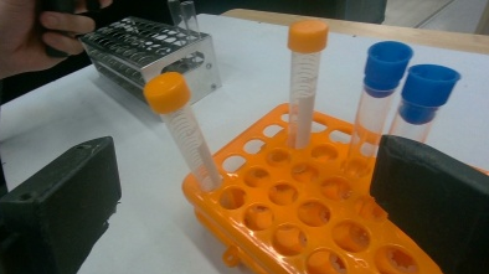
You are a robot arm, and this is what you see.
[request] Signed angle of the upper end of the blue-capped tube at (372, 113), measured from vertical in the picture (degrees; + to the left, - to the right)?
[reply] -17
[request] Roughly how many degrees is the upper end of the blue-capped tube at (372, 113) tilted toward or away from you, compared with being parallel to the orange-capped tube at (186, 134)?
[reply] toward by 4 deg
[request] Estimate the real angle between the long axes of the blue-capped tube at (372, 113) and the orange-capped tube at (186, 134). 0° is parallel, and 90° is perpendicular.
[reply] 5 deg
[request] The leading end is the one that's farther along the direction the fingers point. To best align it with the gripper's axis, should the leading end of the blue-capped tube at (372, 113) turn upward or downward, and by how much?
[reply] turn it up by 55 deg
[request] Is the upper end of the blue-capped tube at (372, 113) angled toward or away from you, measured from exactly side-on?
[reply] toward
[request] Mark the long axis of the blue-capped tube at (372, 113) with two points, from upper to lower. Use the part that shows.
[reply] (393, 41) and (353, 177)
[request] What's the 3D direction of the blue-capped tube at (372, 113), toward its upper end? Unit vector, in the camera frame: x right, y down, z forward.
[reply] x=-0.16, y=-0.62, z=-0.77
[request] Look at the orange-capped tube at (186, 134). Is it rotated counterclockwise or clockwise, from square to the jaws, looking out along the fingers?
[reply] CCW
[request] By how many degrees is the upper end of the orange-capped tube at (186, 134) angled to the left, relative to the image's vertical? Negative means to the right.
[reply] 25
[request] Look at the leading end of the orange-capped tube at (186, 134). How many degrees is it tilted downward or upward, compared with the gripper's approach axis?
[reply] down by 60 deg
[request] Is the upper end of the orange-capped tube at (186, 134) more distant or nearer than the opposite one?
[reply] nearer
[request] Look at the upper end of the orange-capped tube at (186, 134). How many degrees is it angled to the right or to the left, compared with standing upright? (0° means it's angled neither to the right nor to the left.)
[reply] left by 3 deg
